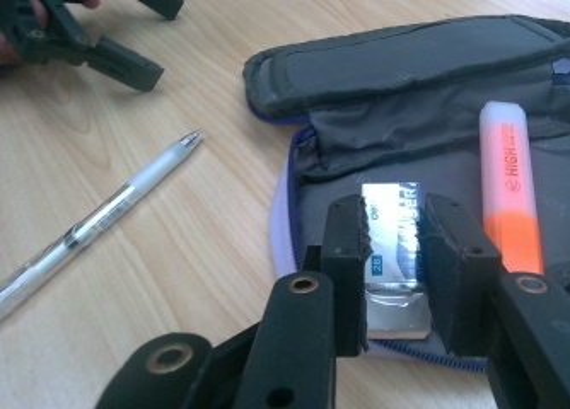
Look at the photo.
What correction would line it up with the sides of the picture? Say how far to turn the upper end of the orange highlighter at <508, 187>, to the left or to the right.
turn it to the right by 6 degrees
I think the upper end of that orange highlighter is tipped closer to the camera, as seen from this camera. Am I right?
no
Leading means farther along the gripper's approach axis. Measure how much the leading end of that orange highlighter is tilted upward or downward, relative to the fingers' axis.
upward by 39 degrees
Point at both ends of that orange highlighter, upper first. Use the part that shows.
<498, 100> and <518, 274>
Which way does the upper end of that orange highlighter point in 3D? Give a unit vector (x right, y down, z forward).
(0.24, -0.83, 0.51)
